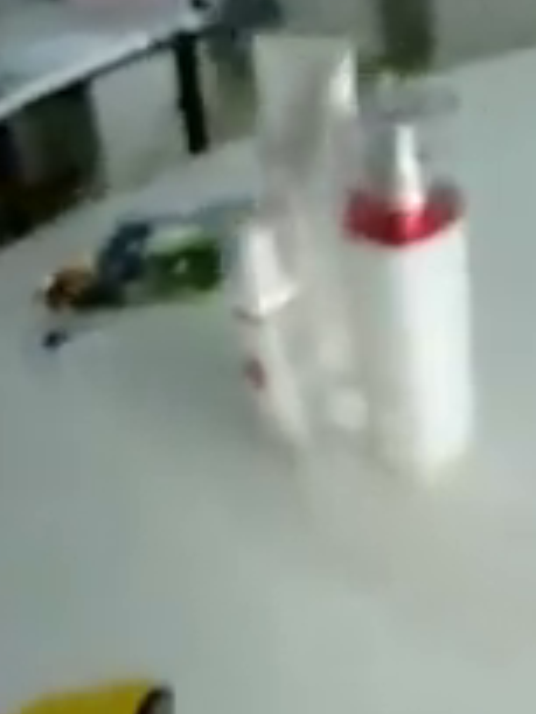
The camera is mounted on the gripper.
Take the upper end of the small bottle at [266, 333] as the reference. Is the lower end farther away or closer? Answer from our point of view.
Farther away
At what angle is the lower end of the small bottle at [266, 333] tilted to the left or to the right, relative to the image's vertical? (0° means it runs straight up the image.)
9 degrees right
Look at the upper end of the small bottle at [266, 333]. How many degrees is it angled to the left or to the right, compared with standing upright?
3 degrees right
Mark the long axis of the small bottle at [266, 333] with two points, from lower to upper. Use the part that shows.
[286, 445] and [251, 220]
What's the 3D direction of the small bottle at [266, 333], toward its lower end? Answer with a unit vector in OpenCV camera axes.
[0.15, 0.87, 0.48]
